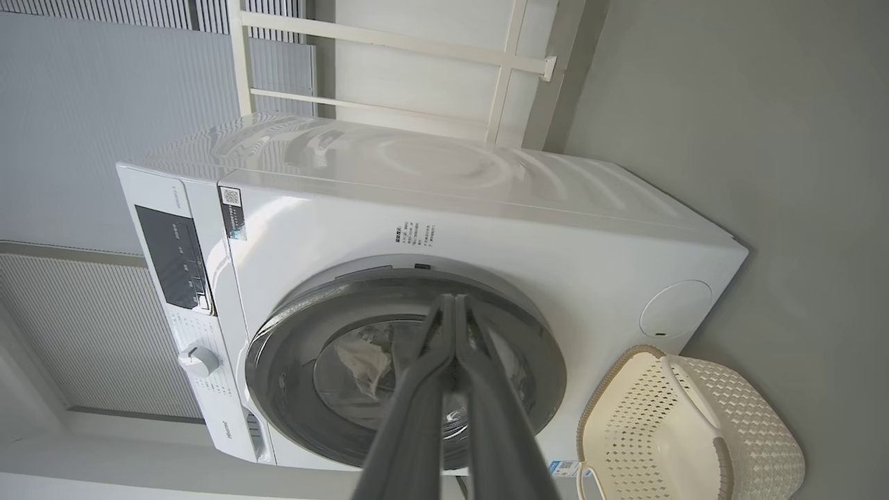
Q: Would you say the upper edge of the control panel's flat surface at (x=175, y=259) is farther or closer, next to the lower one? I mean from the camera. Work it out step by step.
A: Normal (right, down, forward): (-0.11, 0.46, -0.88)
Result: Closer
